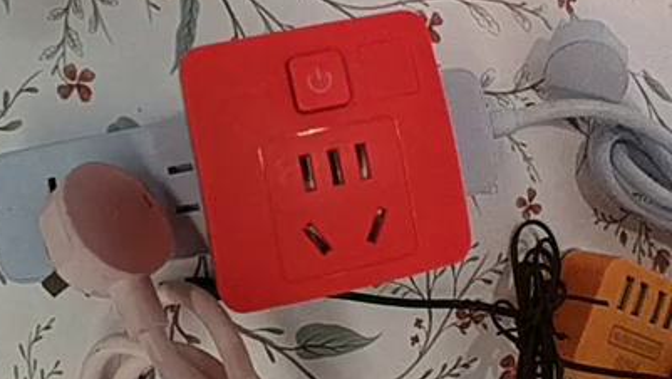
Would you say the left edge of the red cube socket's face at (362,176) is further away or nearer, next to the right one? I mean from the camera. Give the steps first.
Normal (right, down, forward): x=0.23, y=-0.01, z=-0.97
Result: nearer
